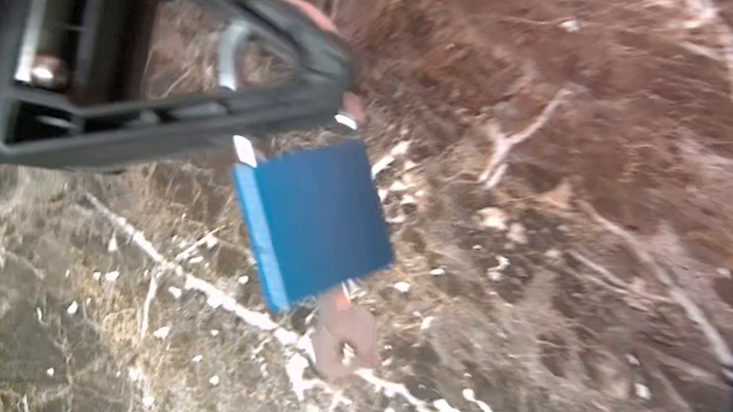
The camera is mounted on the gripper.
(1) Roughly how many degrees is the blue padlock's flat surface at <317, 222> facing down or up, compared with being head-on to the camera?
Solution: down by 1 degree
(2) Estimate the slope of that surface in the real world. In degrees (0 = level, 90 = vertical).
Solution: 38 degrees
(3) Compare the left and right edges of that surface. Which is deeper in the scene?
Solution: the right edge
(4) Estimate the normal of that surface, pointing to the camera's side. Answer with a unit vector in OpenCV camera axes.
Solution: [0.31, 0.00, -0.95]
